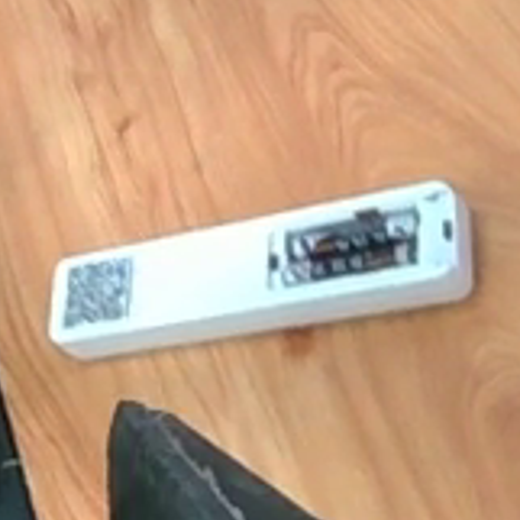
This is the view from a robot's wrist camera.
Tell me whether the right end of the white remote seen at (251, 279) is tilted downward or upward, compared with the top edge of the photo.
Up.

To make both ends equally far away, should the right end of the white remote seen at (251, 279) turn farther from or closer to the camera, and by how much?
Turn it farther from the camera by 23 degrees.

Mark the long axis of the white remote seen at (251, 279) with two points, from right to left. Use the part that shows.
(472, 237) and (46, 318)

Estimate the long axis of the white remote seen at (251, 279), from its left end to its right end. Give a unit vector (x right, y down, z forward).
x=0.91, y=-0.18, z=-0.38

